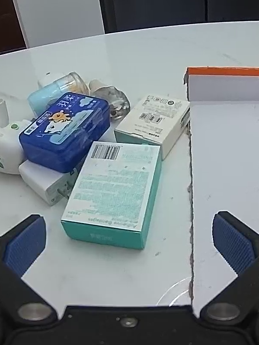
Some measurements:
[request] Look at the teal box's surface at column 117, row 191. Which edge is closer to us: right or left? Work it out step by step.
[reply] Normal (right, down, forward): x=-0.11, y=-0.66, z=-0.74
Result: Right
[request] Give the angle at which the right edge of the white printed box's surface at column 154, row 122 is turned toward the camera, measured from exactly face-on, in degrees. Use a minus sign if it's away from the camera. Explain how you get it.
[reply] Normal (right, down, forward): x=-0.12, y=-0.65, z=-0.75
Result: 6
